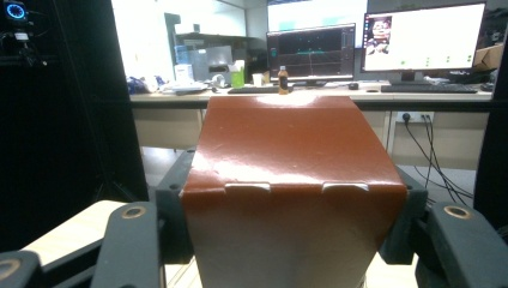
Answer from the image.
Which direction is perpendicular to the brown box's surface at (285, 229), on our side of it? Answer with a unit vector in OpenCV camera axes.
(0.03, 0.55, -0.83)
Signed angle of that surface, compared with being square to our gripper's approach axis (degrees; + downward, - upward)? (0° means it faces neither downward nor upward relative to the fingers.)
16
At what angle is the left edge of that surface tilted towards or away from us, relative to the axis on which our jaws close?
towards by 2 deg
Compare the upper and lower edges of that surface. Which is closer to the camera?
upper
